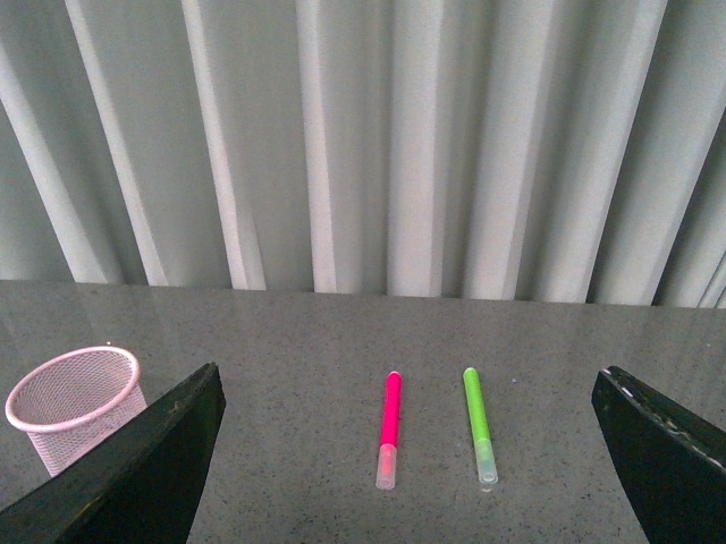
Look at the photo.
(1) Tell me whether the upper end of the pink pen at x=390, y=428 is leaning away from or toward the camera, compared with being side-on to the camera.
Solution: away
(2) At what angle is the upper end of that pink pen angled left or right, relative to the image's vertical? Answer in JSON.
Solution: {"direction": "right", "degrees": 5}
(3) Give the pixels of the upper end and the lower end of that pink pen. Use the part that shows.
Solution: x=395, y=372 and x=384, y=489
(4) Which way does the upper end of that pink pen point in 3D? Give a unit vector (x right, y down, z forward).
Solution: x=0.13, y=-0.50, z=0.86
